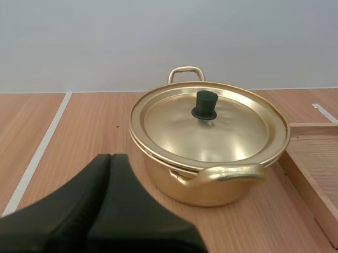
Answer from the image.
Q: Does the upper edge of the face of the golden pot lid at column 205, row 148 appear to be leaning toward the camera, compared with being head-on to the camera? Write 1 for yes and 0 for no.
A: 0
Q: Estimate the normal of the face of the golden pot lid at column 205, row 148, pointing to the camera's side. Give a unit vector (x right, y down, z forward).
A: [0.02, -0.81, -0.58]
